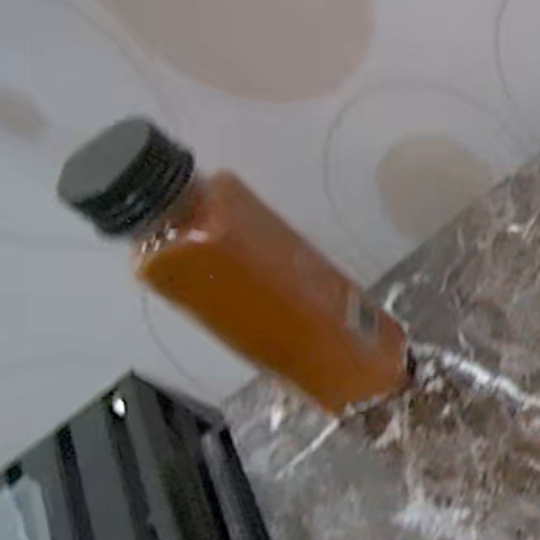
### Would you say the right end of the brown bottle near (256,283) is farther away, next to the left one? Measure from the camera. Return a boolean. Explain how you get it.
Ends: right (394,395); left (83,144)
Axis, left to right (right, down, forward): [0.70, 0.63, 0.33]
Result: true

